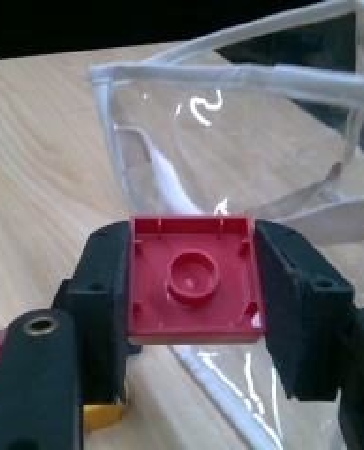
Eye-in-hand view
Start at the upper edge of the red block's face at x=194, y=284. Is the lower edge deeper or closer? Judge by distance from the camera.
Closer.
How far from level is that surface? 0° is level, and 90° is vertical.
17°.
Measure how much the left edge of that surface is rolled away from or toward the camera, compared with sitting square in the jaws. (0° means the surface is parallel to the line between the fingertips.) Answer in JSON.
{"direction": "toward", "degrees": 1}
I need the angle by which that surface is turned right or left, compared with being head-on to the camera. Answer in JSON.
{"direction": "right", "degrees": 7}
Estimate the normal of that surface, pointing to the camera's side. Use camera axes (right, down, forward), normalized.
[0.08, -0.51, -0.86]
